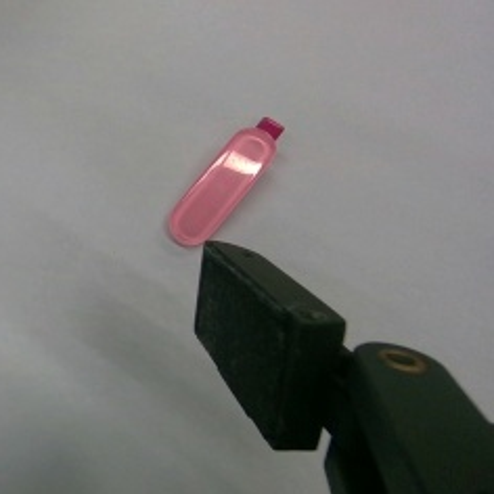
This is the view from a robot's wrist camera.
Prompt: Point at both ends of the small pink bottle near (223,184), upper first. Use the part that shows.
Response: (273,120) and (177,242)

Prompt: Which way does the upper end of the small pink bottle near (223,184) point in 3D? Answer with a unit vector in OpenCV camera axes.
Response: (0.55, -0.77, 0.31)

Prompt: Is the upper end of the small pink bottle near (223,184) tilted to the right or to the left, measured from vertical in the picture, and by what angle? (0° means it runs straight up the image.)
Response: To the right by 38°

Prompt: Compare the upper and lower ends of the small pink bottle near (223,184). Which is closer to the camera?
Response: The lower end

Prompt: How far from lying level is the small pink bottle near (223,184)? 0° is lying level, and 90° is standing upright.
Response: 10°

